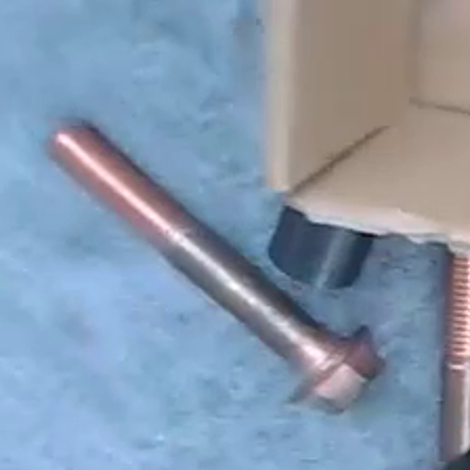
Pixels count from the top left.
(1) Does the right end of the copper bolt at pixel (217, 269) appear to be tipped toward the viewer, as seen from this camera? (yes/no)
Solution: Yes
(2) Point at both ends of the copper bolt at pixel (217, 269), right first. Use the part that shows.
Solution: (360, 391) and (57, 131)
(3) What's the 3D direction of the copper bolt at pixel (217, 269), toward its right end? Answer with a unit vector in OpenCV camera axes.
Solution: [0.71, 0.69, -0.16]
